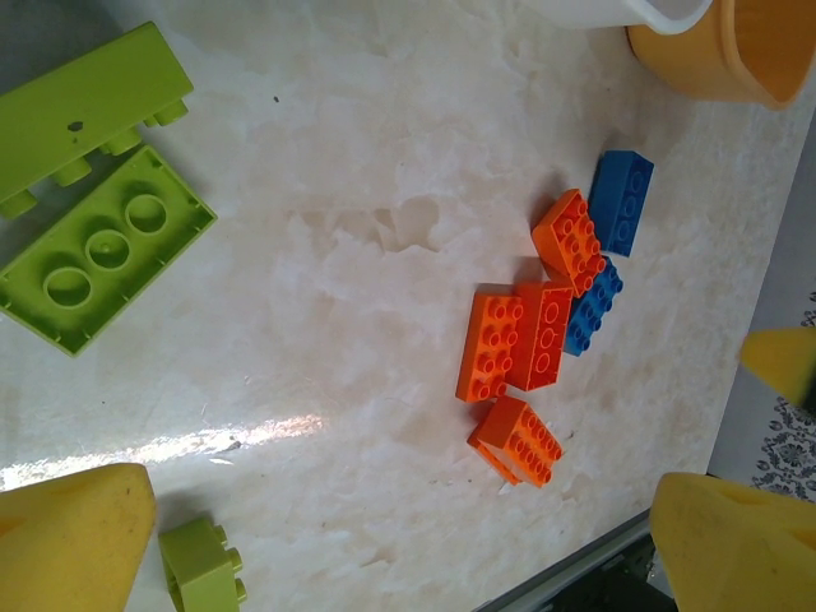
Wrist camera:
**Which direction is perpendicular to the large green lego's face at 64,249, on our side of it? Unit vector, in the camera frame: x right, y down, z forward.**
(0.61, 0.22, -0.76)

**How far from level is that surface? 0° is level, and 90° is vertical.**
2°

